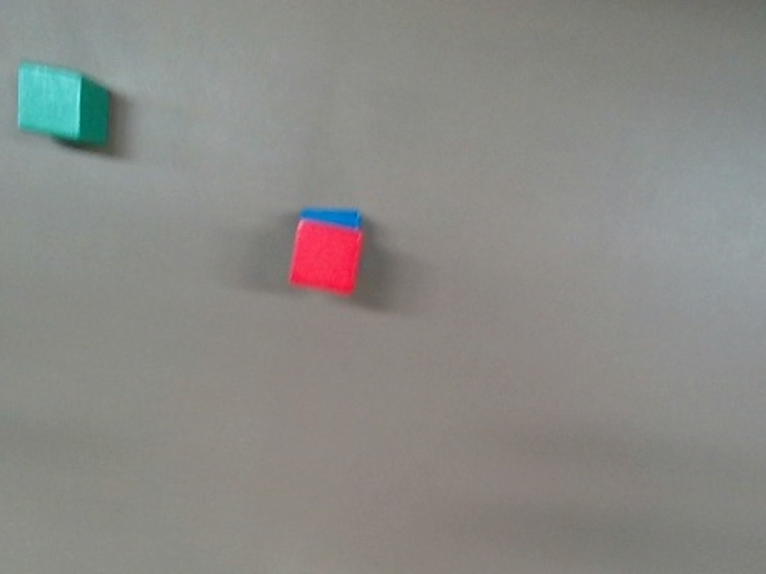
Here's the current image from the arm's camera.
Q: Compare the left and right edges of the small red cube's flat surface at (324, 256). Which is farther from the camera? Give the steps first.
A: Normal (right, down, forward): [-0.07, 0.11, -0.99]
Result: Left.
